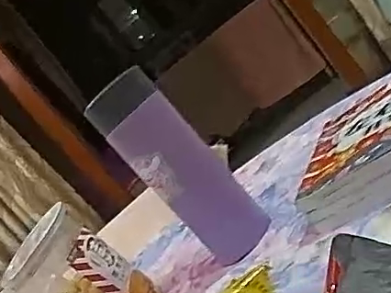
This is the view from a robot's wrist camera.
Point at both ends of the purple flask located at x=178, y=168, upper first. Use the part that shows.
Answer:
x=108, y=85 and x=250, y=251
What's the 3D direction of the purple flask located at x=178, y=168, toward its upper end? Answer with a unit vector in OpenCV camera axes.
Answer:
(-0.64, -0.76, -0.10)
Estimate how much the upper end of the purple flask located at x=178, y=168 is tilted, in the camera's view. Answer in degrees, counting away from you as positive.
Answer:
-6
